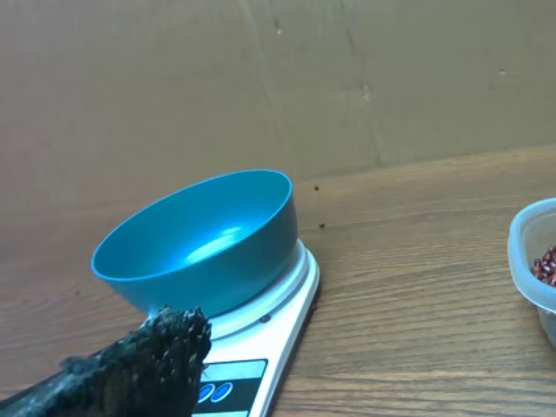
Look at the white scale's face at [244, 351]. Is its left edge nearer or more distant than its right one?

more distant

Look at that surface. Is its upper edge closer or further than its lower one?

further

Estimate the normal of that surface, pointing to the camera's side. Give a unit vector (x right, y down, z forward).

x=-0.34, y=-0.81, z=-0.48

